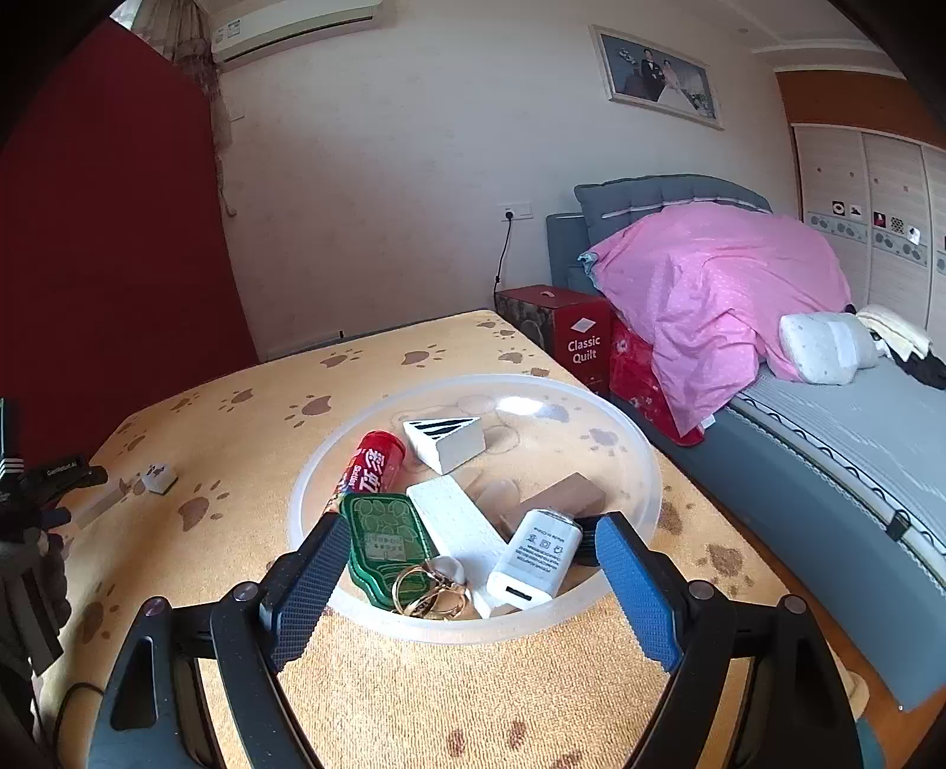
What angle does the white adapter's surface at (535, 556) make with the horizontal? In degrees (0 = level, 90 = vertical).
12°.
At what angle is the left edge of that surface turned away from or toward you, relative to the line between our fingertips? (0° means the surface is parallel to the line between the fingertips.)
Toward me by 5°.
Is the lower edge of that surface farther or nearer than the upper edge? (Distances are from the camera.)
Nearer.
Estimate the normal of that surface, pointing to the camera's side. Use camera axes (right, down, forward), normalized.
(0.08, -0.87, -0.49)
